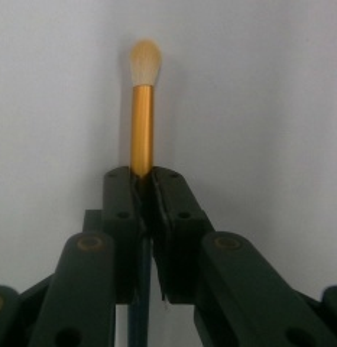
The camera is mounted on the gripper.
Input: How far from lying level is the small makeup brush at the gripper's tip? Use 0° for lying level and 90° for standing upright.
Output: 1°
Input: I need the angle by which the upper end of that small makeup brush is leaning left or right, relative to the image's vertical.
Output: Right by 3°
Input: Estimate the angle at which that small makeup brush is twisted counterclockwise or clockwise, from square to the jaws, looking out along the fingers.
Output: Clockwise by 2°
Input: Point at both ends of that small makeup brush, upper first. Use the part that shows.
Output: column 146, row 39 and column 139, row 179
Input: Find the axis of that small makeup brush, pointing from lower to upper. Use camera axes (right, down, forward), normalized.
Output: [0.06, -0.99, -0.15]
